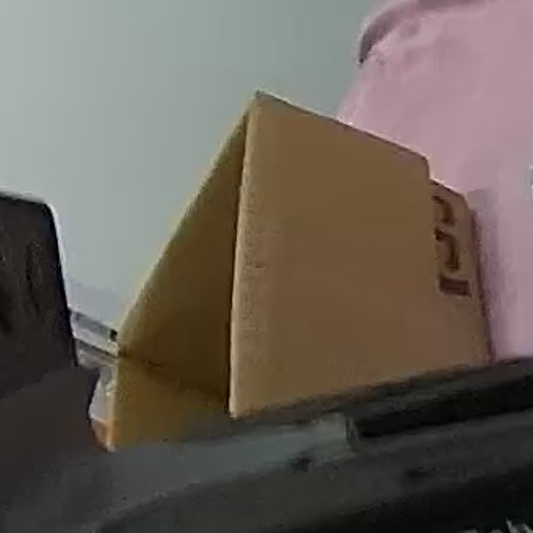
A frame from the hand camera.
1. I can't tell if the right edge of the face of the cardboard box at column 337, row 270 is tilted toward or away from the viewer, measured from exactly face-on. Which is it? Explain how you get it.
Normal (right, down, forward): [0.37, -0.65, -0.66]
Result: Away.
